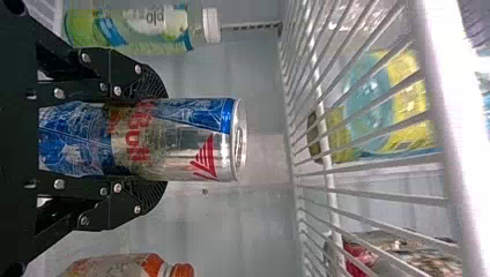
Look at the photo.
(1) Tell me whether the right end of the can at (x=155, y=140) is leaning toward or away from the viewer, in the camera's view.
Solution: Toward the viewer
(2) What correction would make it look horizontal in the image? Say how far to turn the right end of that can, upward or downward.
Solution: Turn it downward by 2 degrees
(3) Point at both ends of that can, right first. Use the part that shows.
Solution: (x=246, y=138) and (x=39, y=144)
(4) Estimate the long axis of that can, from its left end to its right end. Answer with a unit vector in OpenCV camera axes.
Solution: x=0.99, y=-0.03, z=-0.14
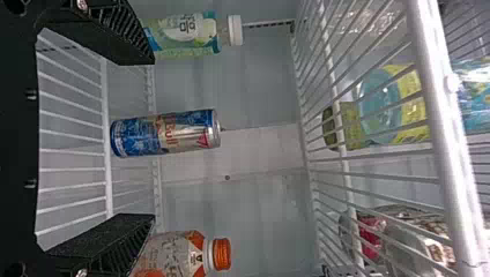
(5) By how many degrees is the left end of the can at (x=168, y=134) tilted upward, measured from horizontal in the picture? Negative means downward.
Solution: -7
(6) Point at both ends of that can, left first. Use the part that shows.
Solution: (x=110, y=141) and (x=220, y=127)
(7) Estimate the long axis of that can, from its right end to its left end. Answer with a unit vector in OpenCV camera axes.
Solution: x=-0.99, y=0.12, z=0.03
